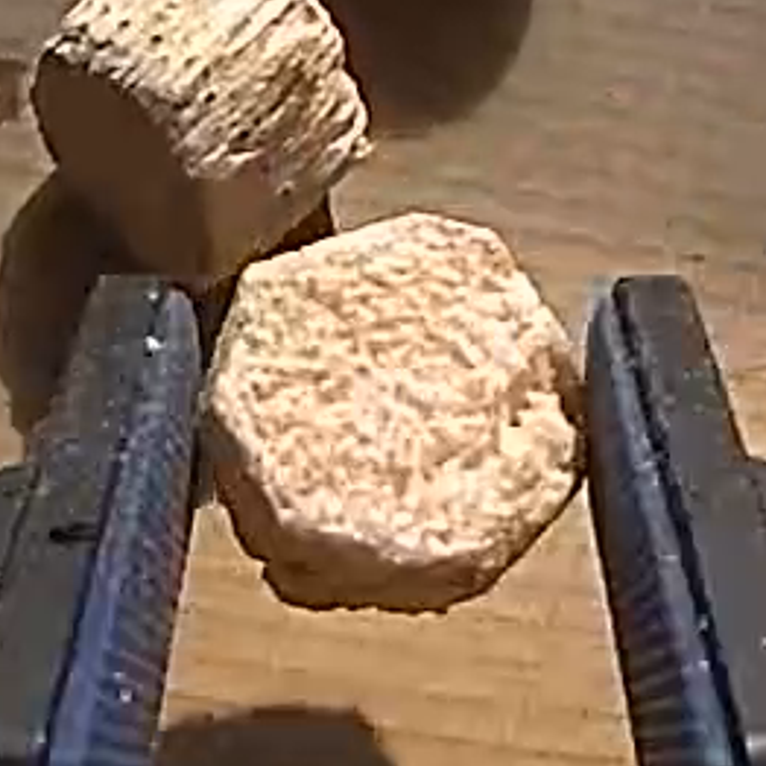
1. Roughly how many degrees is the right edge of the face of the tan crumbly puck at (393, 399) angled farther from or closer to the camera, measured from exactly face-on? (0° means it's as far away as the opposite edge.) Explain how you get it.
Normal (right, down, forward): (0.16, -0.41, -0.90)
Result: 10 degrees farther from the camera
